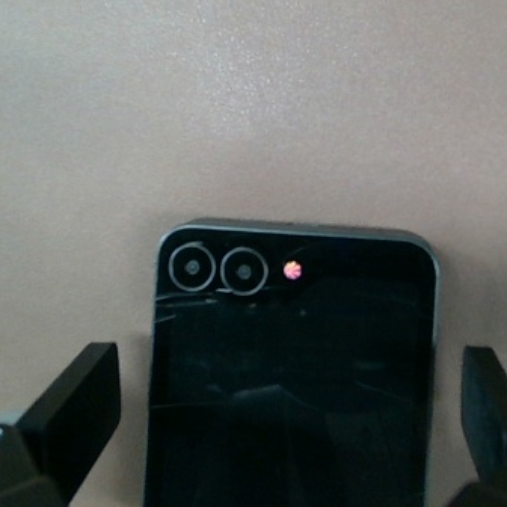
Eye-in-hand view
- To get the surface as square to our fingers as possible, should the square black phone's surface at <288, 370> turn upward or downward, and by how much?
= Turn it down by 7°
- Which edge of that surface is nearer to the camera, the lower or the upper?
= Upper
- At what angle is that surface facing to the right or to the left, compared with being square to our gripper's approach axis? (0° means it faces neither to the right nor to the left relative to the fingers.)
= Left by 1°
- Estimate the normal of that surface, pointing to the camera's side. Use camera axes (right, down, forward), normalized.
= (-0.15, 0.17, -0.97)
